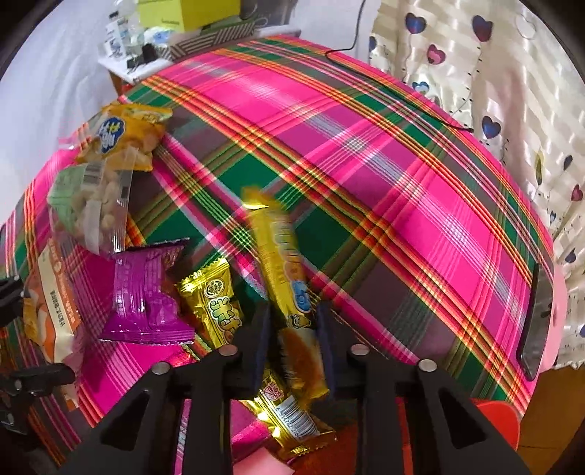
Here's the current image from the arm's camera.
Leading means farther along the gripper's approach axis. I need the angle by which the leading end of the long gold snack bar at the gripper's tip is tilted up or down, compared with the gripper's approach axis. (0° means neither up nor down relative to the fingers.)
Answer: up by 50 deg
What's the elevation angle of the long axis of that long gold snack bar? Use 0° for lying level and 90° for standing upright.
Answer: 5 deg
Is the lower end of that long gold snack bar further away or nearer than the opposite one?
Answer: nearer
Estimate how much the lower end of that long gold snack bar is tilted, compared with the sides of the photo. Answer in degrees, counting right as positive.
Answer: 14
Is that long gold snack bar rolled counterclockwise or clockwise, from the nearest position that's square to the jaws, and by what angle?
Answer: counterclockwise by 17 deg
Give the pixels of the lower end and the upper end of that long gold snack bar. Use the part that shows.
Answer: (316, 405) and (262, 184)
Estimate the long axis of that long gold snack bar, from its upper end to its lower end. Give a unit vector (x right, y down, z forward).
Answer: (0.23, 0.86, -0.45)
